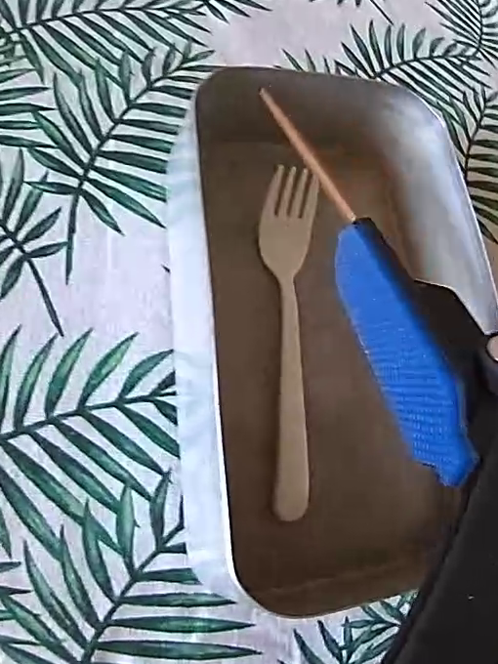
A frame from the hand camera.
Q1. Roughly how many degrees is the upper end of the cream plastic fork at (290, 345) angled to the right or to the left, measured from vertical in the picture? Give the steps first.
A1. Ends: upper (280, 167); lower (291, 521)
Result: 2° left

